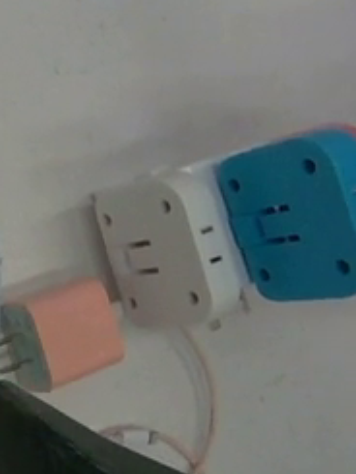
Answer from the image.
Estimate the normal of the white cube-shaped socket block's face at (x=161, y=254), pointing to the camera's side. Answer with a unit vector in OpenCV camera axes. [-0.72, 0.24, -0.65]
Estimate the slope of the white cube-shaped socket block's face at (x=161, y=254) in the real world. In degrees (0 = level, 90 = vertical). 84°
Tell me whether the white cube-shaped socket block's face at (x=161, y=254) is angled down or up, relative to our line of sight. down
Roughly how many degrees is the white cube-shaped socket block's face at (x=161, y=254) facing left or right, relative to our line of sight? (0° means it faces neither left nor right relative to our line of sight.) left by 49°
